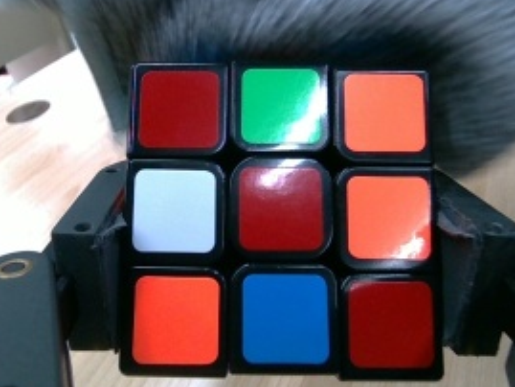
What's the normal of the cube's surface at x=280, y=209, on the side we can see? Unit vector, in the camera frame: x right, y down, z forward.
x=-0.01, y=-0.11, z=-0.99
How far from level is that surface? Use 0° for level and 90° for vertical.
43°
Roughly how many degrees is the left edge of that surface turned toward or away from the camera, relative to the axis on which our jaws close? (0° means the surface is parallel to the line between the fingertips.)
5° away
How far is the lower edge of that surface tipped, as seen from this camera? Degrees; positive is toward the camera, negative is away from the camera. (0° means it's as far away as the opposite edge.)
4
